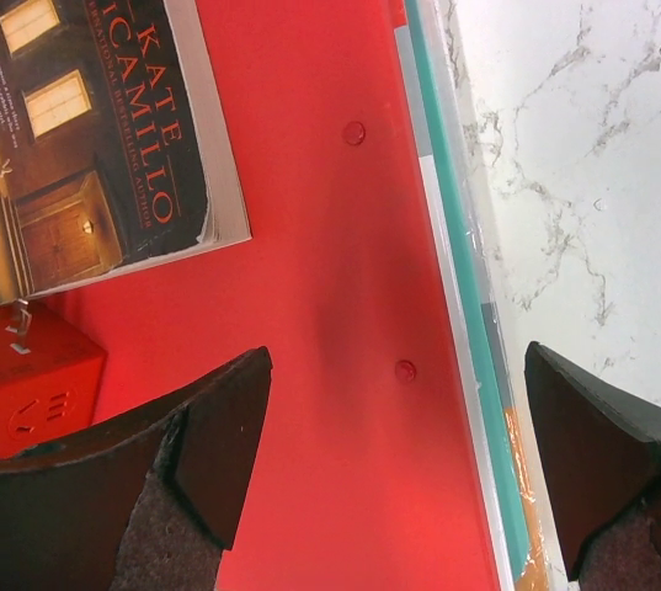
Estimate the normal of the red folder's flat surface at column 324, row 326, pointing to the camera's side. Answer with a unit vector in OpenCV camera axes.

x=-0.53, y=0.18, z=-0.83

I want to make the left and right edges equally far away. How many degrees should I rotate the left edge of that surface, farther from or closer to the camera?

Turn it 34 deg closer to the camera.

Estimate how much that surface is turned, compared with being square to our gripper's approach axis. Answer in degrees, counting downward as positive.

-39

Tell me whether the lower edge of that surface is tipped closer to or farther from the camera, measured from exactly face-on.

Farther.

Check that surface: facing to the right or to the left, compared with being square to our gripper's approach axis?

Left.

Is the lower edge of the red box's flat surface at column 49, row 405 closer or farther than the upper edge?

Farther.

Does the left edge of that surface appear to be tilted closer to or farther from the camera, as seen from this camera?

Closer.

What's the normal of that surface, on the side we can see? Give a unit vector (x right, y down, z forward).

x=0.80, y=0.47, z=-0.37

